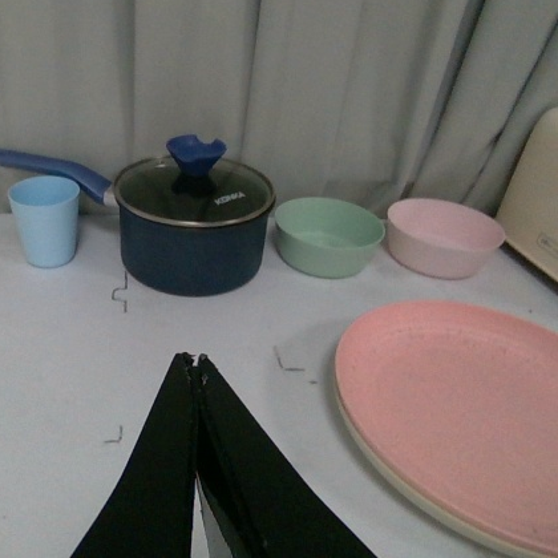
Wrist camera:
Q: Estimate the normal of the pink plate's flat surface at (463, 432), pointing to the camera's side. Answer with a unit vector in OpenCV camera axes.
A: [0.16, -0.83, -0.53]
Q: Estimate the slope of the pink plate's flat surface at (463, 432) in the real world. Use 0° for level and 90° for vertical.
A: 2°
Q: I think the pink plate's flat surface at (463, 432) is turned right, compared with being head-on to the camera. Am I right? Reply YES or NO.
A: YES
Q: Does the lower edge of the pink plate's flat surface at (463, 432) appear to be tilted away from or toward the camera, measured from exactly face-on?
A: Toward
